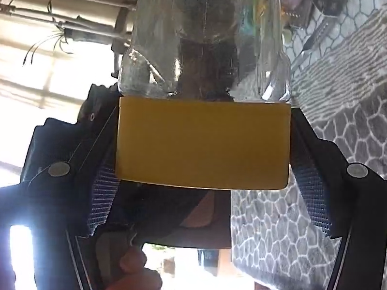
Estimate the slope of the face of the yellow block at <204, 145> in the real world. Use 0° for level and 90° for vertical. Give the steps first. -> Normal (right, down, forward): (-0.13, 0.08, -0.99)
Up: (-0.97, -0.08, -0.24)
Result: 69°.
